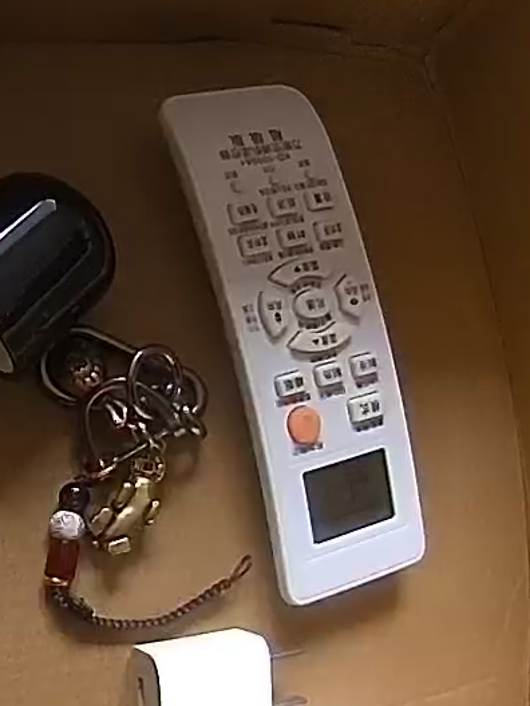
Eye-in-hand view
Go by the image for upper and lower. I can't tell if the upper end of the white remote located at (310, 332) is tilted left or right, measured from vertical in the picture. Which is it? left
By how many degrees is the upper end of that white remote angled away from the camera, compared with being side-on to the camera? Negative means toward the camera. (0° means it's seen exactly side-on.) -1
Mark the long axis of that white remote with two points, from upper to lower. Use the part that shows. (223, 80) and (366, 594)
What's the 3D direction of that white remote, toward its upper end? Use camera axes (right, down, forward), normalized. (-0.27, -0.96, -0.02)
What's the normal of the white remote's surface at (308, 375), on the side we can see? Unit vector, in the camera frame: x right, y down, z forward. (0.46, -0.11, -0.88)
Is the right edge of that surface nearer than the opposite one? no
